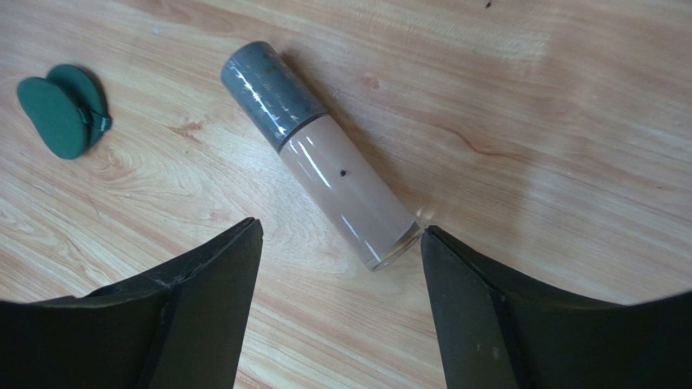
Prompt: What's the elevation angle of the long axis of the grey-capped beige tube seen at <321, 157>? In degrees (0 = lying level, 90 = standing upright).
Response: 1°

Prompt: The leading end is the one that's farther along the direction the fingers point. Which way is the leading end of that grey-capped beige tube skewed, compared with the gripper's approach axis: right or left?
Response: Left

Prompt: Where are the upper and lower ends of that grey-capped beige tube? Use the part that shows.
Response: <233, 53> and <402, 253>

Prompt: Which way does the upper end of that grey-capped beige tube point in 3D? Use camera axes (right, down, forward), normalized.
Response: [-0.64, -0.77, 0.05]

